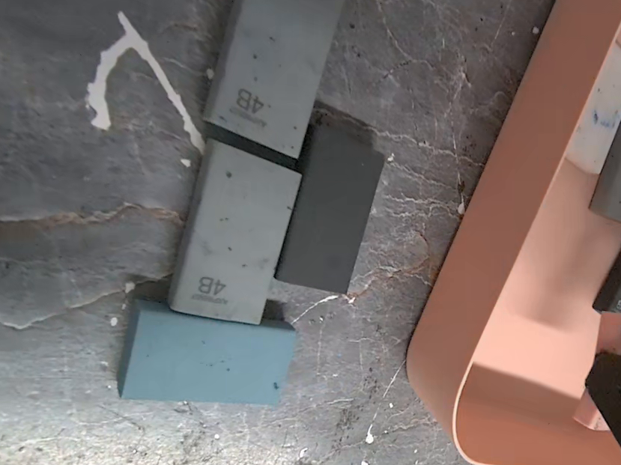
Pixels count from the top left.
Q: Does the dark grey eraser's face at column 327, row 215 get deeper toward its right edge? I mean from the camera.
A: yes
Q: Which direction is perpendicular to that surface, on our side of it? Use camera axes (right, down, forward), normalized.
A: x=0.36, y=0.19, z=-0.91
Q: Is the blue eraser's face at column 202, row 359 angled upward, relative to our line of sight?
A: no
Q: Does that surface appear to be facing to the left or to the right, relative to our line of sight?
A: right
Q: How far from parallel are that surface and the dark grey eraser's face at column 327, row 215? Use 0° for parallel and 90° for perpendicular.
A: 2°
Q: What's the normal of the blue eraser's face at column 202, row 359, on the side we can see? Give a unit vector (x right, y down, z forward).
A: x=0.39, y=0.19, z=-0.90
